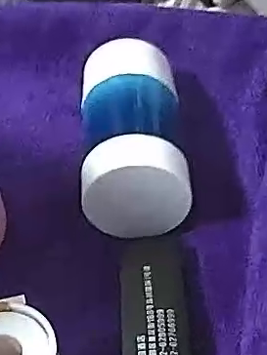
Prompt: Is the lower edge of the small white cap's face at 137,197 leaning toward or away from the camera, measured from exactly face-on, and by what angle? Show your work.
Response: Normal (right, down, forward): (0.01, 0.64, -0.77)
Result: away by 42 degrees

